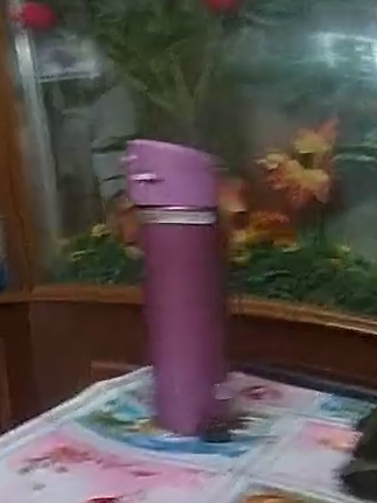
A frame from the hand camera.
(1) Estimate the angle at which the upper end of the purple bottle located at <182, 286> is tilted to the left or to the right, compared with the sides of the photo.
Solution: 3 degrees left
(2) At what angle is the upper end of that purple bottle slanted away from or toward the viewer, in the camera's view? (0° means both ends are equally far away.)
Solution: 7 degrees toward
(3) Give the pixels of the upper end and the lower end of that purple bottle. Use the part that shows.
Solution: <170, 140> and <186, 434>
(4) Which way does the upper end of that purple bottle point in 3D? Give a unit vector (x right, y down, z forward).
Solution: [-0.01, -1.00, -0.07]
